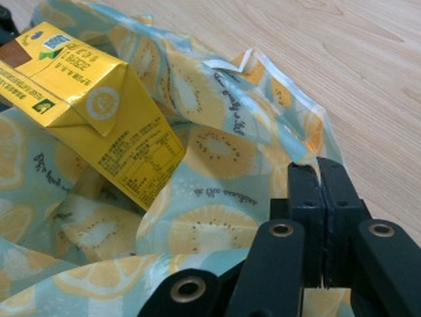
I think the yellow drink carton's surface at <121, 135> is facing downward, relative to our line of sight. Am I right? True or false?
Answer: True
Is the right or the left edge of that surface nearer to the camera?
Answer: The left edge
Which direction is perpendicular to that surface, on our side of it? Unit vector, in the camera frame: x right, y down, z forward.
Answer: (0.70, 0.47, -0.53)
